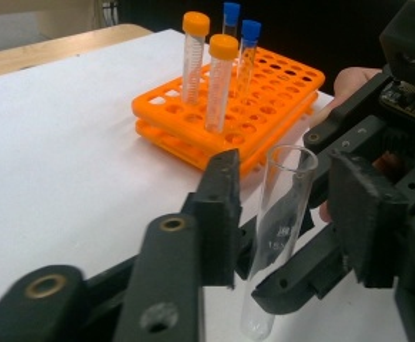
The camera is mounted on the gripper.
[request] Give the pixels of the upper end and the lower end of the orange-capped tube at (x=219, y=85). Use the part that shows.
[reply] (x=225, y=34) and (x=213, y=132)
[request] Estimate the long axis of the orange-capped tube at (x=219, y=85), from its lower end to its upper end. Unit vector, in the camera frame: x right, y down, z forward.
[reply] x=0.08, y=-0.69, z=-0.72
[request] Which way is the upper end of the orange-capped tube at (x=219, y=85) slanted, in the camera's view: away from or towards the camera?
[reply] Towards
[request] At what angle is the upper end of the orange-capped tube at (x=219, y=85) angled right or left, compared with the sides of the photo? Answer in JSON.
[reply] {"direction": "right", "degrees": 7}
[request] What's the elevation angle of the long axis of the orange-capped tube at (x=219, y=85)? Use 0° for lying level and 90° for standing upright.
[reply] 86 degrees
